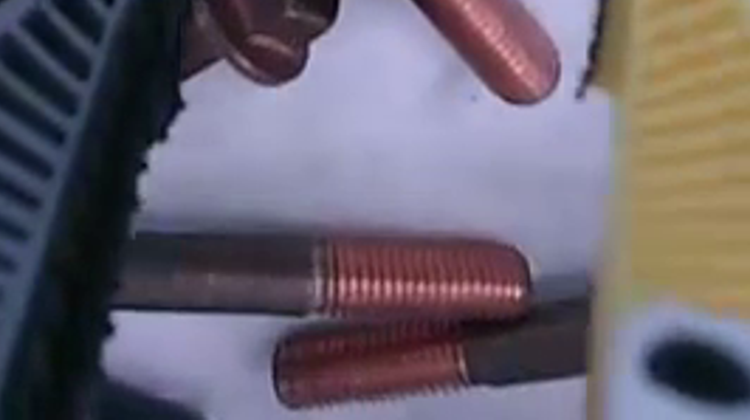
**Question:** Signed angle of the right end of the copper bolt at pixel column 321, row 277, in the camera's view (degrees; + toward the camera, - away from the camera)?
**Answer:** -6

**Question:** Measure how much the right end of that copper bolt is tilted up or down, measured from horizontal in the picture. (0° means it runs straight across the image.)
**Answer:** 2 degrees down.

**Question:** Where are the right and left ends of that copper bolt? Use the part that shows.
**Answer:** column 529, row 285 and column 116, row 269

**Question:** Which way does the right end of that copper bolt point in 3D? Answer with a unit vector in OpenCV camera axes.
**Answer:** x=0.99, y=0.02, z=0.13

